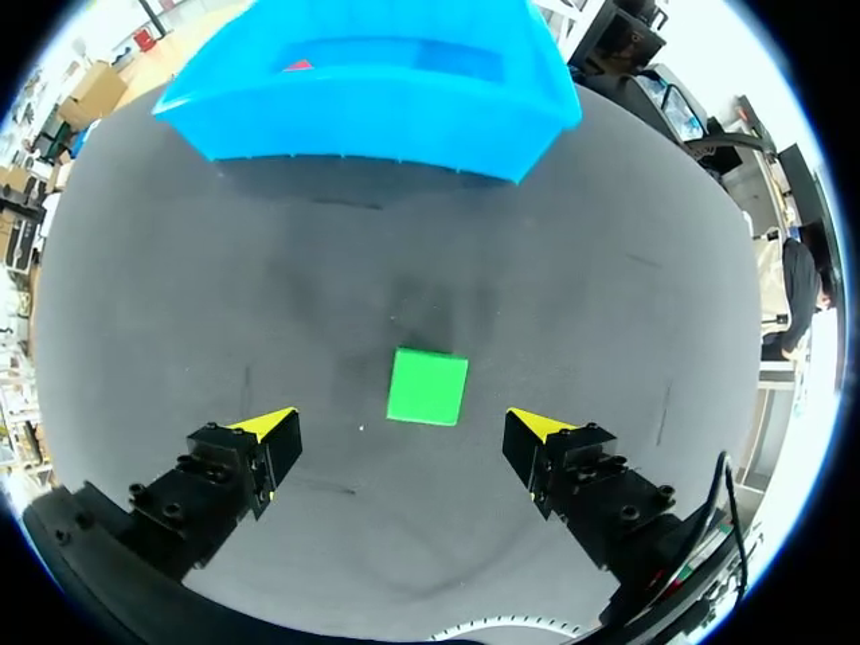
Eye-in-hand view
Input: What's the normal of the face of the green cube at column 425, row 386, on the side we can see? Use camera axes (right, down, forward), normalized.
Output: (0.10, -0.06, -0.99)
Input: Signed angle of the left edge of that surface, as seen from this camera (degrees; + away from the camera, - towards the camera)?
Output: -5
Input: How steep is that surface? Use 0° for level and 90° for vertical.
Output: 0 degrees
